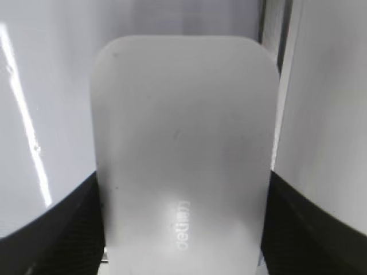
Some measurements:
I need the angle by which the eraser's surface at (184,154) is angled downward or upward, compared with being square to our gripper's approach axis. 6 degrees upward
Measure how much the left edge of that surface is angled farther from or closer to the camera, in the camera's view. 0 degrees
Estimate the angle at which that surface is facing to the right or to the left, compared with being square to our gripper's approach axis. 1 degree to the left
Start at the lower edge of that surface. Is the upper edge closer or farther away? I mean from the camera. Closer
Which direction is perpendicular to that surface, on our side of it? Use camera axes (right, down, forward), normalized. x=0.00, y=0.36, z=-0.93
